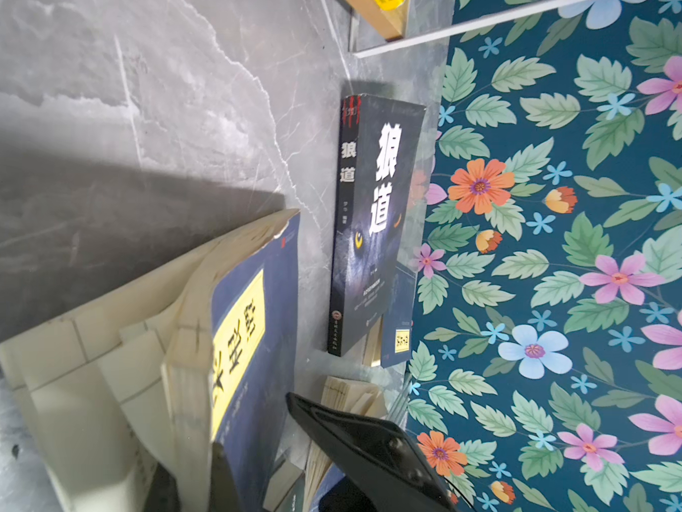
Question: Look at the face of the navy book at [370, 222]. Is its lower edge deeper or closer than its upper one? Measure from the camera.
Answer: deeper

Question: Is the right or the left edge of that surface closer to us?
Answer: the left edge

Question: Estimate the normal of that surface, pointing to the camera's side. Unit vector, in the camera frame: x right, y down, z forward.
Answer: (0.92, 0.16, -0.37)

